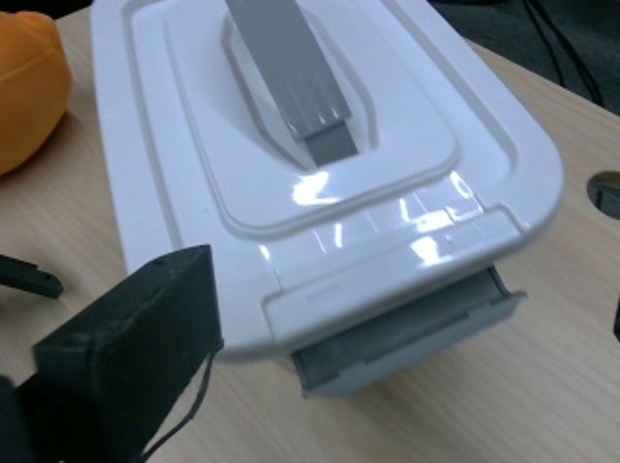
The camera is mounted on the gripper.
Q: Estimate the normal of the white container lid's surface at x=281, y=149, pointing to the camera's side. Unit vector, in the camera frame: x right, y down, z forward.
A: (-0.16, -0.50, -0.85)
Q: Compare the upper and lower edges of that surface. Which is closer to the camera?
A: lower
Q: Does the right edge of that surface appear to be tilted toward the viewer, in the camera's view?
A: yes
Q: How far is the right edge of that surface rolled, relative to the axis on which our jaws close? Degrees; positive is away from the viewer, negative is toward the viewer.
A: -2
